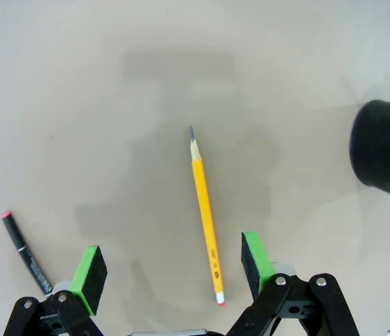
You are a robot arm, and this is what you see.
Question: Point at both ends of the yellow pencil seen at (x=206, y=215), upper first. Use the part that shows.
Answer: (x=189, y=126) and (x=221, y=305)

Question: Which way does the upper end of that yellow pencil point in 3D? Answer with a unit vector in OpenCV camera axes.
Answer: (-0.19, -0.96, -0.22)

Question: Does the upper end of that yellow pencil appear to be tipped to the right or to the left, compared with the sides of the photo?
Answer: Left

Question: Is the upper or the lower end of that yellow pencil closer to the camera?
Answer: Upper

